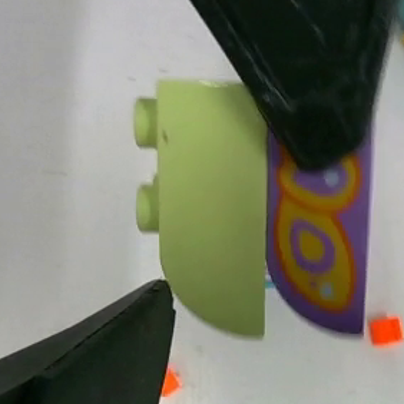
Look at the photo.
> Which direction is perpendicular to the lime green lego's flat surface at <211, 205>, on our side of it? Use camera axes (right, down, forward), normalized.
[-0.12, 0.19, -0.98]
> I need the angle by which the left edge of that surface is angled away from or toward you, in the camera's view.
6 degrees away from me
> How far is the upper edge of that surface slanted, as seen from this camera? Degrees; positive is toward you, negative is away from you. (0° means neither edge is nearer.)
11
